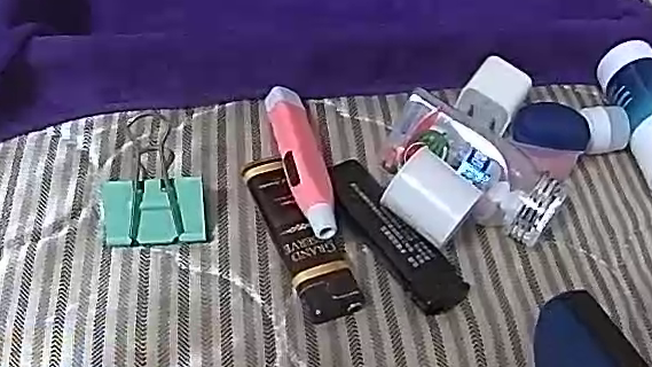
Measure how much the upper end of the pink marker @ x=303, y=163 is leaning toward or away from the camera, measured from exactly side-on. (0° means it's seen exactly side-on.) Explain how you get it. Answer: Ends: upper x=278, y=87; lower x=328, y=239
Axis, lower to upper (right, down, forward): [-0.25, -0.72, 0.65]
Result: 43° away from the camera.
